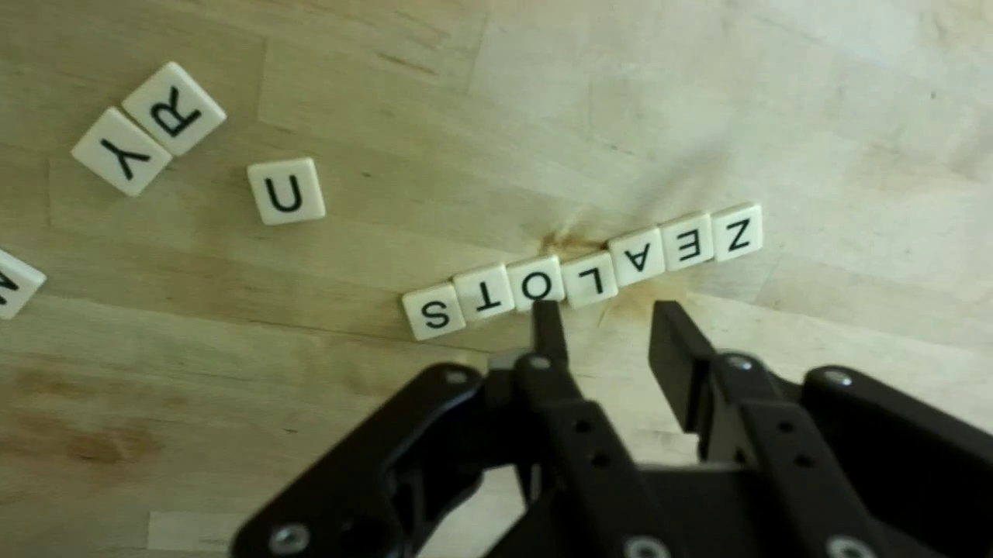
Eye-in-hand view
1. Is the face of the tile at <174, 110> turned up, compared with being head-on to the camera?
No
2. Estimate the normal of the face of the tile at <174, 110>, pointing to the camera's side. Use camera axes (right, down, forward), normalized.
(0.18, 0.46, -0.87)
